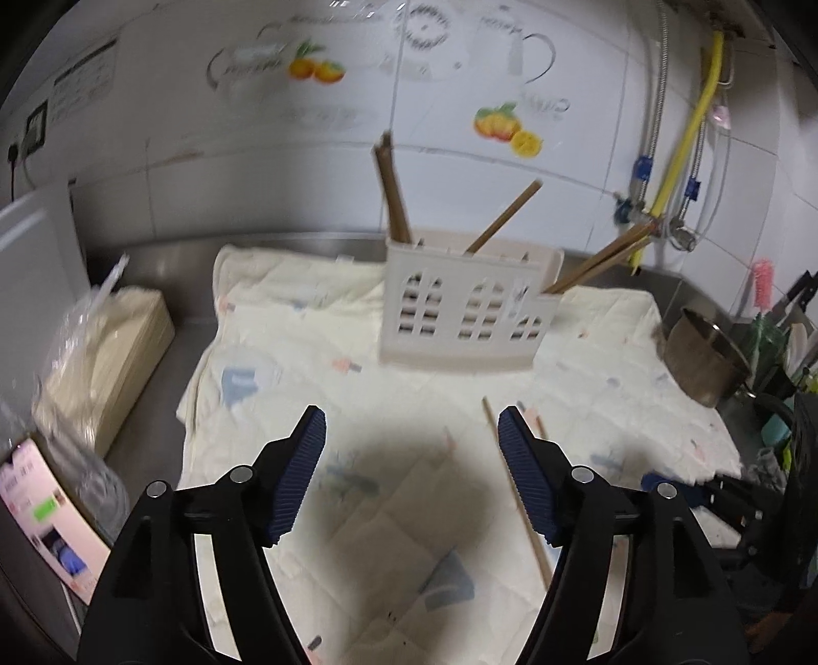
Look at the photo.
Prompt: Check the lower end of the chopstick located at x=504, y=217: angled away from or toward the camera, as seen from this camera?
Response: away

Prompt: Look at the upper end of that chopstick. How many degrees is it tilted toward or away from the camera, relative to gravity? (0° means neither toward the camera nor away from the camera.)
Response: 2° toward

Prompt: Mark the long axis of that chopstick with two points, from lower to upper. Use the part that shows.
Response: x=467, y=255 and x=541, y=181

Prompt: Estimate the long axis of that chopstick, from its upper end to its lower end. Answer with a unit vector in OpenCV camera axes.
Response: (-0.55, 0.53, 0.64)

